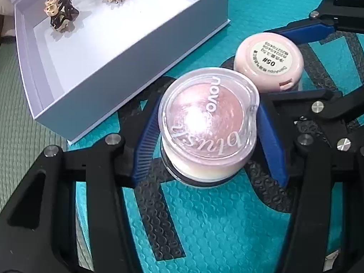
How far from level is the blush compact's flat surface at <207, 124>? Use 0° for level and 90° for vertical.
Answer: 5 degrees
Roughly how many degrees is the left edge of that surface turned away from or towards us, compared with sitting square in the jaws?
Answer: towards us by 4 degrees
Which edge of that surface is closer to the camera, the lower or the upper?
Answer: the lower edge
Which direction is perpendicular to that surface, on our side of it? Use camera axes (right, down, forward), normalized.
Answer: (-0.03, -0.27, -0.96)
